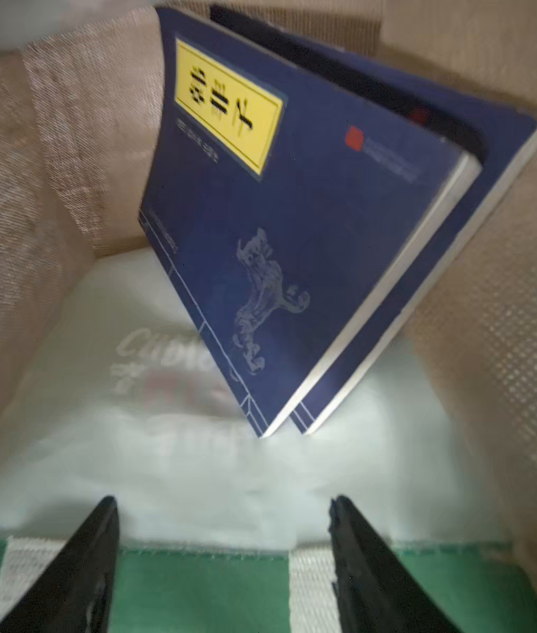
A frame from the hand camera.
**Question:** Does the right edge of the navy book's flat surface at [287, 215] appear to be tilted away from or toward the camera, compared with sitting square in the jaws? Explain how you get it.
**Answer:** Normal (right, down, forward): (-0.71, 0.14, -0.69)
Line between the fingertips: (0.99, 0.01, 0.12)
Result: Toward

